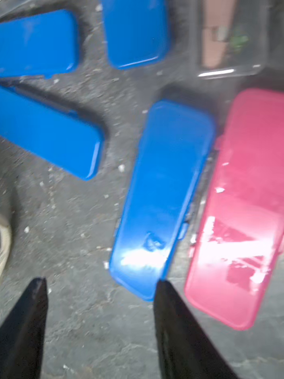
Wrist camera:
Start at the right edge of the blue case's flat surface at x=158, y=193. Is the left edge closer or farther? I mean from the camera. Farther
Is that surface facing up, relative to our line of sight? No
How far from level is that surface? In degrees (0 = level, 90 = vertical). 1 degree
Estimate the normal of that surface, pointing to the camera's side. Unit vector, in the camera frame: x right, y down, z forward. [-0.38, 0.31, -0.87]
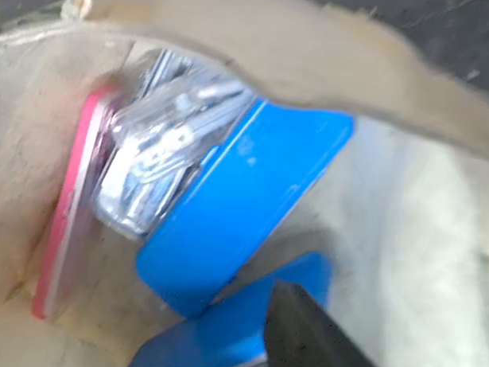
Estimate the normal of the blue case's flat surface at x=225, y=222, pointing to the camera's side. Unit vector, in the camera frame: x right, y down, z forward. [-0.03, 0.52, -0.85]
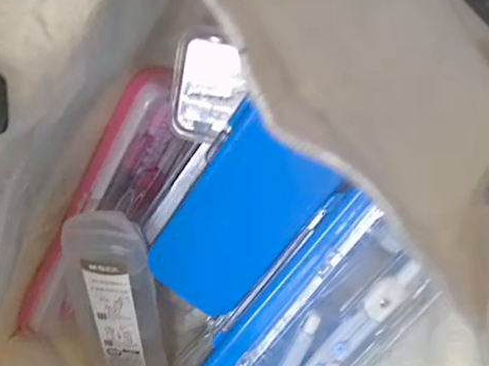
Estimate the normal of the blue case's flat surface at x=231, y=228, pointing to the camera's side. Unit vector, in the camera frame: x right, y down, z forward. [-0.13, 0.28, -0.95]
